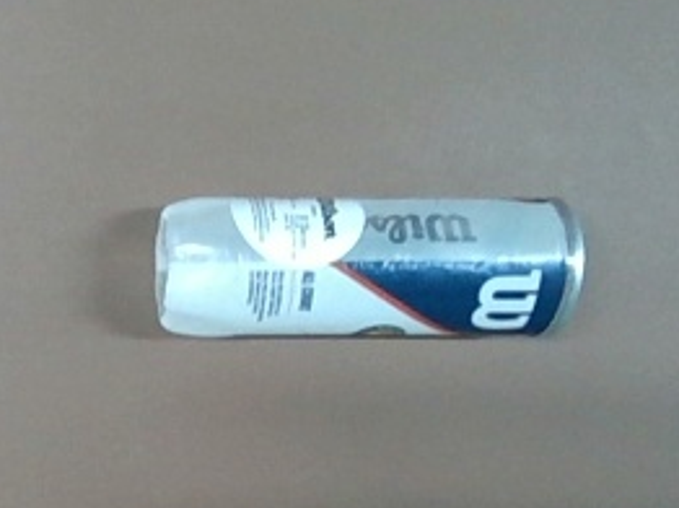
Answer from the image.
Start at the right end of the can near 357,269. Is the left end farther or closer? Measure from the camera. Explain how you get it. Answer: Ends: left 156,266; right 583,272
Axis, right to left (right, down, forward): x=-0.97, y=-0.03, z=-0.26
Result: Closer
